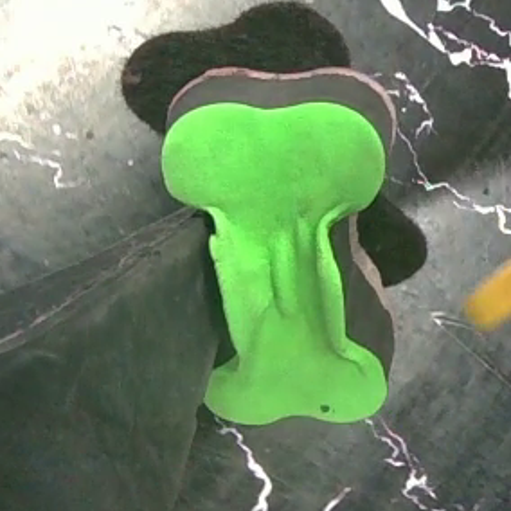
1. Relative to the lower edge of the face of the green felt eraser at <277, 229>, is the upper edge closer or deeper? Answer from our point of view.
Closer
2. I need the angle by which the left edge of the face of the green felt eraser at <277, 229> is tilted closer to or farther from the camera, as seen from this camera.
Farther from the camera by 7 deg
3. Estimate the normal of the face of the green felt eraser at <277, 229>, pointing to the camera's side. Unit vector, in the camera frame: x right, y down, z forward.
[-0.12, 0.61, -0.78]
